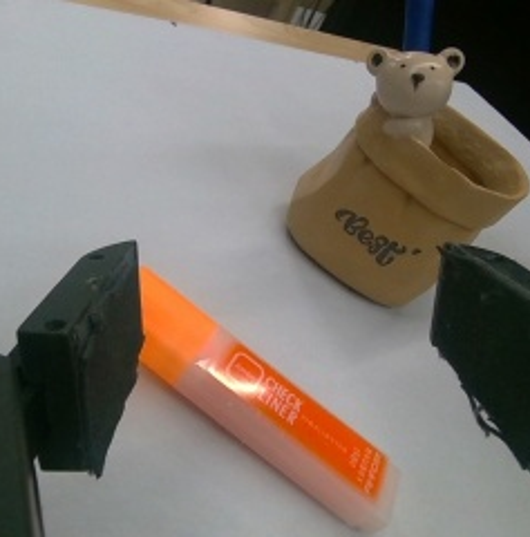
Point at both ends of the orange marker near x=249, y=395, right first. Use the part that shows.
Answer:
x=391, y=515 and x=123, y=288
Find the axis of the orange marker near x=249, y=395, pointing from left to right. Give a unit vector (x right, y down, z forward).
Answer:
x=0.77, y=0.63, z=-0.04
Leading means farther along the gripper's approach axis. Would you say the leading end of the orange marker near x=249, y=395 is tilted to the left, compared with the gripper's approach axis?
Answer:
Yes
